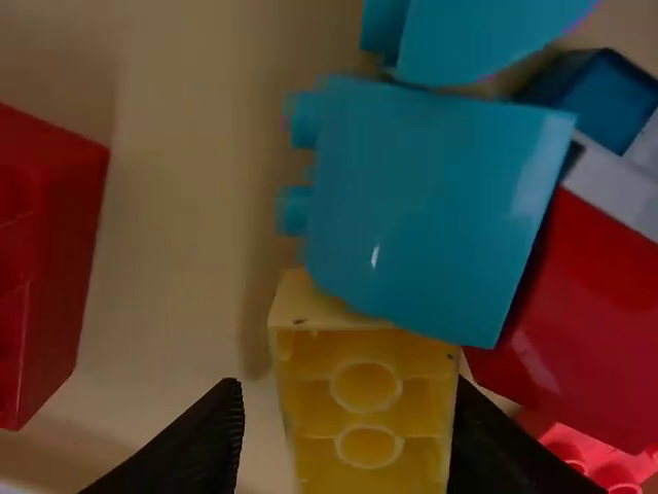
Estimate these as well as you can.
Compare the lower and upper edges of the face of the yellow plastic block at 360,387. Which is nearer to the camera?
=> Upper.
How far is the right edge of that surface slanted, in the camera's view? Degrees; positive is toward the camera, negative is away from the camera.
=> 2
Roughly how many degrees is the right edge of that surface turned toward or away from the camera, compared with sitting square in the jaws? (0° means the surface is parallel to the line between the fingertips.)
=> Toward by 4°.
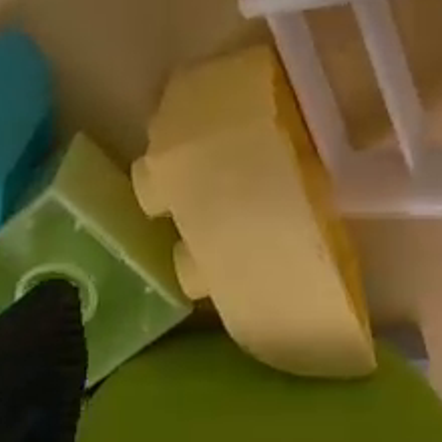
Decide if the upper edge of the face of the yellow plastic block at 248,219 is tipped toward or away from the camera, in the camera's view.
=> Toward.
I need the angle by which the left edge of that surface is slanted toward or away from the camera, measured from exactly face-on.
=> Away by 8°.
